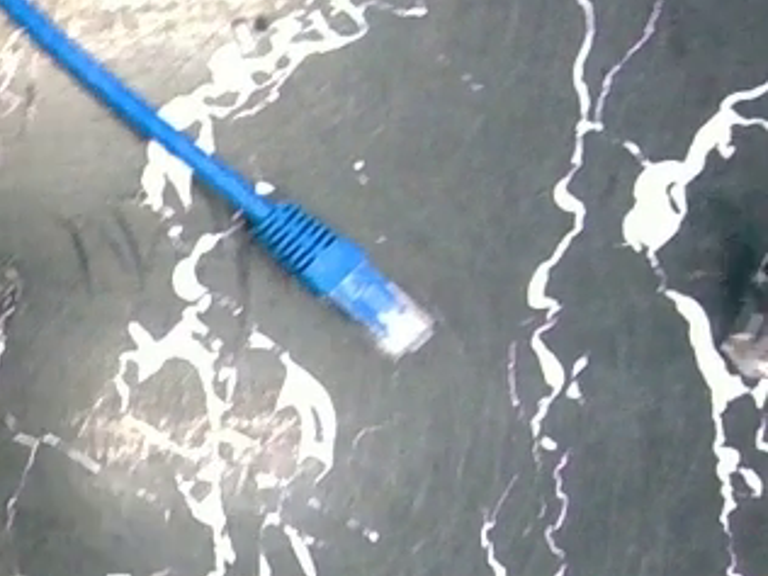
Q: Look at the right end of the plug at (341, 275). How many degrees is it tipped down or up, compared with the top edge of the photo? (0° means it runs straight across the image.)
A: 39 degrees down
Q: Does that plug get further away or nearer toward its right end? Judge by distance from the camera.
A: further away
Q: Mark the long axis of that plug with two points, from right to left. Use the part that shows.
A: (424, 342) and (263, 212)
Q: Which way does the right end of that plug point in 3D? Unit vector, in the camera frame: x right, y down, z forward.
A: (0.72, 0.67, 0.19)
